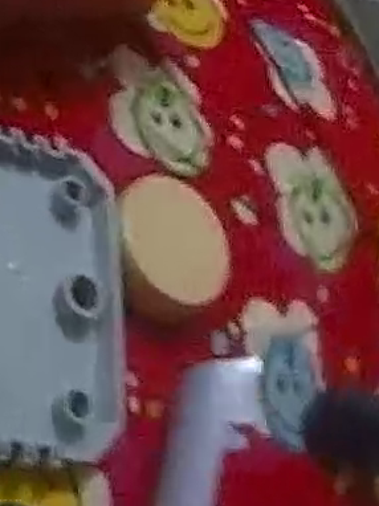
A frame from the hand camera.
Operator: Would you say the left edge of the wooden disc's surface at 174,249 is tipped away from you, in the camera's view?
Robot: no
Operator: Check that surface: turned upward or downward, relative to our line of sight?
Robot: up
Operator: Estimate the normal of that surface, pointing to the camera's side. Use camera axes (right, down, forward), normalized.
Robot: x=0.59, y=-0.45, z=-0.67
